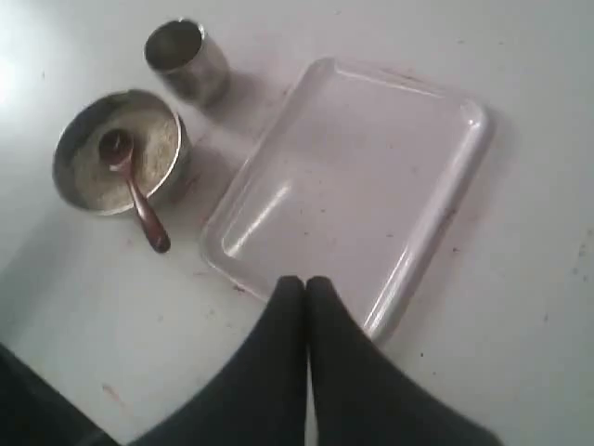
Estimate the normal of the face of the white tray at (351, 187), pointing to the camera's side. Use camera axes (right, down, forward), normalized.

[-0.20, -0.38, -0.90]

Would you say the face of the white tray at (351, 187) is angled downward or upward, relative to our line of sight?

Up

